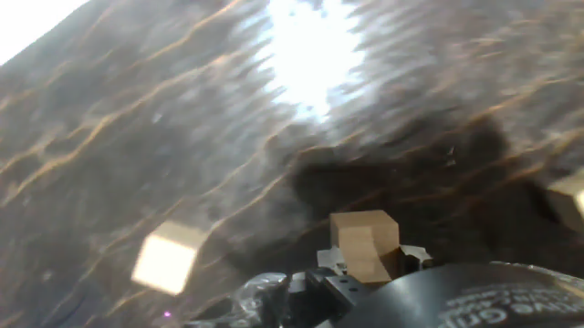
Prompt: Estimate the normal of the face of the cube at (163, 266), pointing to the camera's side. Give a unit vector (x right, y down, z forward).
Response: x=-0.03, y=0.10, z=-0.99

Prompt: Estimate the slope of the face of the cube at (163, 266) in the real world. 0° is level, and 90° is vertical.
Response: 2°

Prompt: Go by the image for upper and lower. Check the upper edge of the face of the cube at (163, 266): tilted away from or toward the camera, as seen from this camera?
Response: toward the camera

